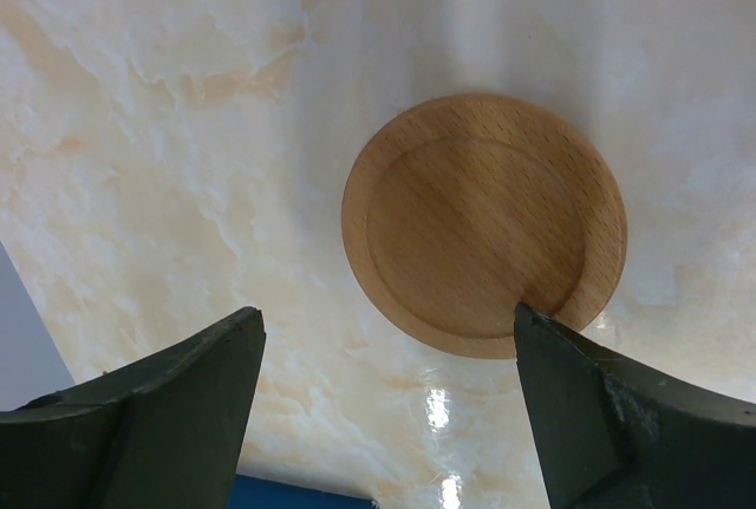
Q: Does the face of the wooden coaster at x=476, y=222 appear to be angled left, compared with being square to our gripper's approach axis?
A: Yes.
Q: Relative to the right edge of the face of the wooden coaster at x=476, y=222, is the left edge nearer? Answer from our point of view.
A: No.
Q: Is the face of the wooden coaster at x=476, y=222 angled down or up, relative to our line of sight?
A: Down.
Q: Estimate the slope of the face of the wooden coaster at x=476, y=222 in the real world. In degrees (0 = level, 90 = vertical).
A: 2°.
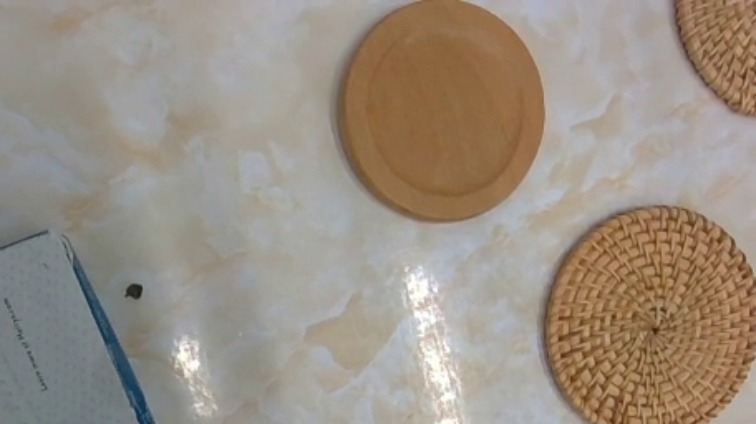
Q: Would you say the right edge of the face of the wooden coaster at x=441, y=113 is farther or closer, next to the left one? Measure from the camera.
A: Farther.
